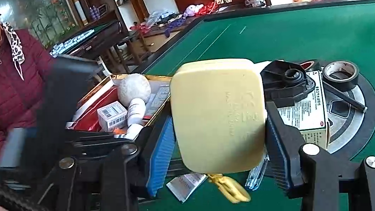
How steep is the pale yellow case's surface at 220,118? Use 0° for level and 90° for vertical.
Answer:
64°
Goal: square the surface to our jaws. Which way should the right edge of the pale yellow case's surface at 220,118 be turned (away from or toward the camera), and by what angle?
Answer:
turn it away from the camera by 1°
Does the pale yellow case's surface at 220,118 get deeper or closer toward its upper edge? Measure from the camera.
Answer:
closer
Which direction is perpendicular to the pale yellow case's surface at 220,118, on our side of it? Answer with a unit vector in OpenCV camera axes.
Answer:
x=-0.15, y=0.23, z=-0.96
